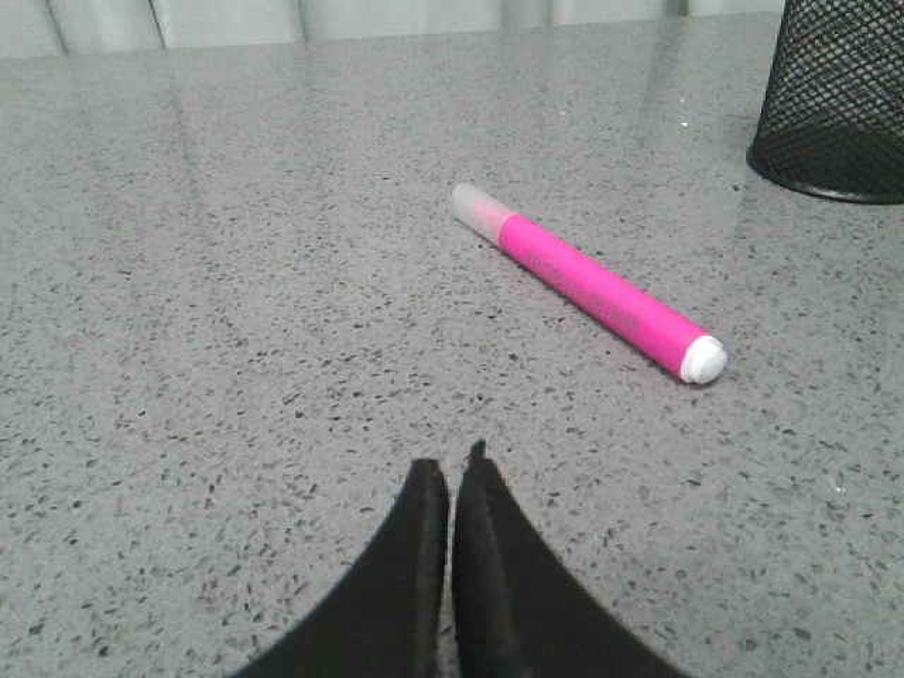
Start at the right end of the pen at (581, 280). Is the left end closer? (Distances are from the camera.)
No.
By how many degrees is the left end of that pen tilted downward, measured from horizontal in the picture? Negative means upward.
-34
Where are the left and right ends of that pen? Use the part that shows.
(452, 193) and (720, 372)
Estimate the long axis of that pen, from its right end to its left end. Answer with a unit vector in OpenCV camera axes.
x=-0.50, y=-0.49, z=0.72
